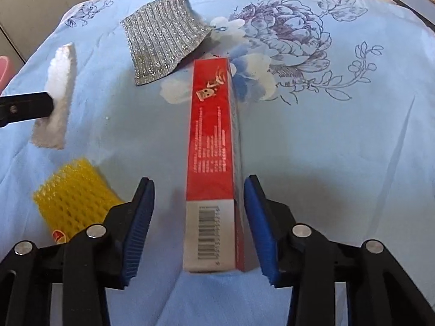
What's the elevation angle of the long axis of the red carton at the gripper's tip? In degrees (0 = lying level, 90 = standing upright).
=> 3°
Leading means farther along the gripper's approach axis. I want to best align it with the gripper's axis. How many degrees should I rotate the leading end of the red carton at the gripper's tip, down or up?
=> turn it down by 41°
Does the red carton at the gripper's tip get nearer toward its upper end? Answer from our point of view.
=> no
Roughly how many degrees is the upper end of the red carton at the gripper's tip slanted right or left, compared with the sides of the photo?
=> left by 1°
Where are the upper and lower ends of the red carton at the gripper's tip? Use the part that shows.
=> (209, 57) and (213, 272)
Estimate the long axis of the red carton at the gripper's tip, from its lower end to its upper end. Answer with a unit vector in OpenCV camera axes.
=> [-0.03, -0.91, 0.41]
